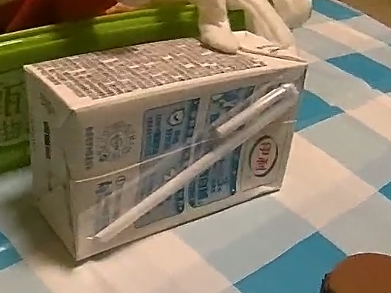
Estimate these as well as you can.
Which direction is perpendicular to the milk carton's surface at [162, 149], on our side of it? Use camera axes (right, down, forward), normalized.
[0.62, 0.47, -0.63]
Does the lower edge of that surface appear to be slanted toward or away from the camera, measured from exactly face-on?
away
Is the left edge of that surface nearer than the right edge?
yes
